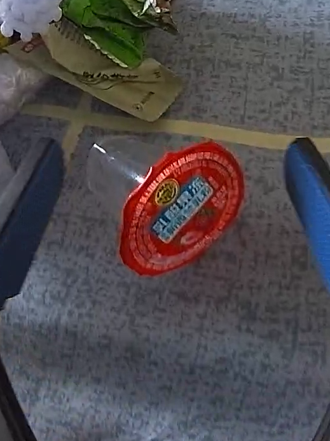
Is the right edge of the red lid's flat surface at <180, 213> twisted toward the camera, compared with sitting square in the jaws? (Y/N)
N
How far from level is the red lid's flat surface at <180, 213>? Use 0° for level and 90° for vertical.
68 deg
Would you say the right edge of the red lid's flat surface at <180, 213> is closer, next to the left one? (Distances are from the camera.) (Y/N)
N
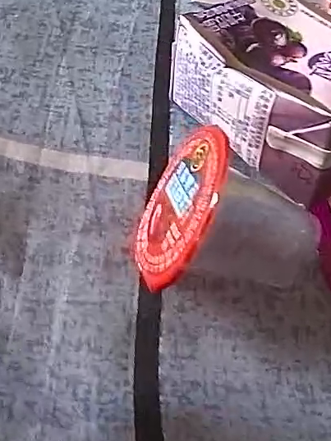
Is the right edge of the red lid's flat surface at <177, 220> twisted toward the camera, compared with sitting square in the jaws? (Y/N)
Y
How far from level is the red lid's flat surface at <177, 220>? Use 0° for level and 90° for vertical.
67 deg
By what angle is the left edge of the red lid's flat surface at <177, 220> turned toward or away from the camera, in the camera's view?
59 deg away from the camera
